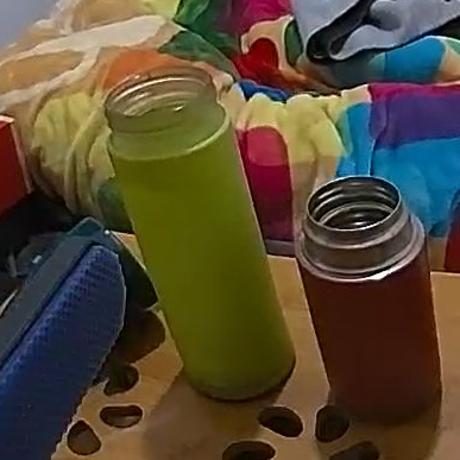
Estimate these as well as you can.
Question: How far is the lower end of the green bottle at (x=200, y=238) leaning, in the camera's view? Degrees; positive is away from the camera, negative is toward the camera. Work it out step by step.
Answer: Ends: lower (x=249, y=400); upper (x=161, y=73)
Axis, upper to lower (right, down, forward): [0.19, 0.82, 0.54]
Result: 35

